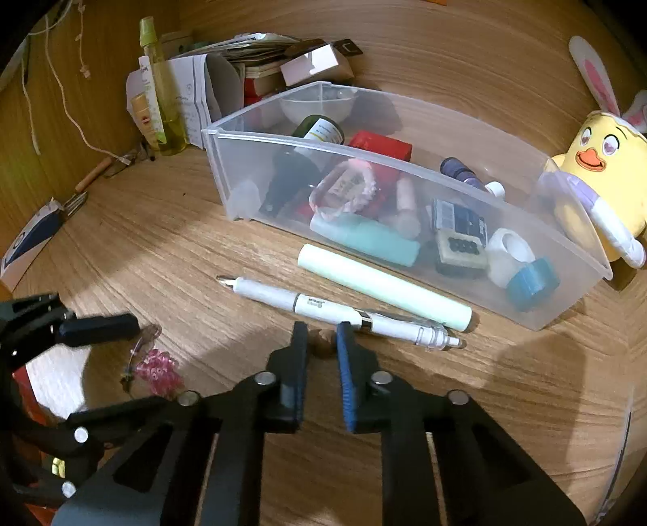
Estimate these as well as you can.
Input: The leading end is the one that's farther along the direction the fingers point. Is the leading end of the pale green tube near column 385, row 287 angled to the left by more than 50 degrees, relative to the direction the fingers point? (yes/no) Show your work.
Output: Ends: left column 299, row 253; right column 469, row 321
Axis, right to left (right, down, forward): (-0.89, -0.35, 0.31)
Fingers: (-0.02, -0.24, 0.97)
Result: Yes.
